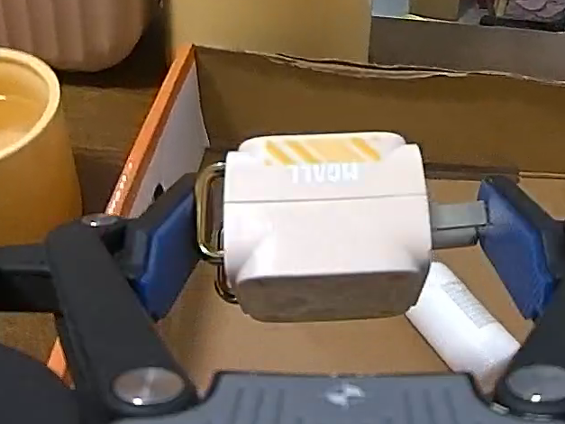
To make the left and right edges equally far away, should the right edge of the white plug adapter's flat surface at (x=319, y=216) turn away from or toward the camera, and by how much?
turn it 4° away from the camera
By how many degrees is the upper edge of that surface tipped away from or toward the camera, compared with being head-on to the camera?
23° away
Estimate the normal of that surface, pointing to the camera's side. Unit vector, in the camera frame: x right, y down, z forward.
[-0.12, -0.39, -0.91]
